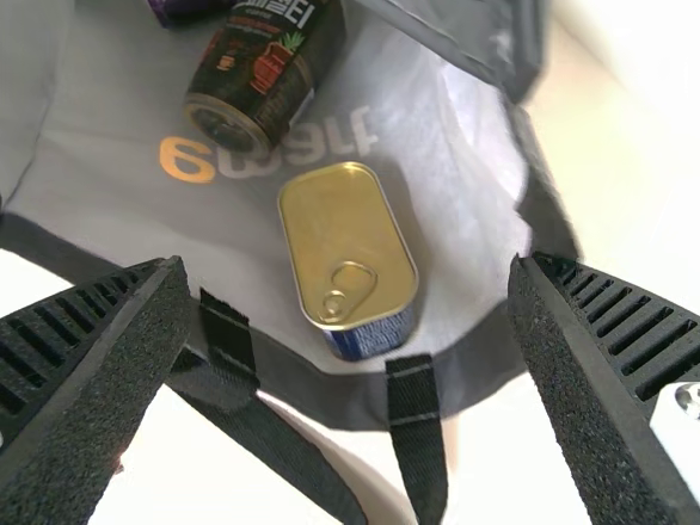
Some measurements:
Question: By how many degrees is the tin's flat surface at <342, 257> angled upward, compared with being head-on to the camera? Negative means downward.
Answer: 30

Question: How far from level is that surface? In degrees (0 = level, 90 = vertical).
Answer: 9°

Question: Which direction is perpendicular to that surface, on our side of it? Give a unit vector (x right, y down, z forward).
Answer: (-0.10, -0.48, -0.87)

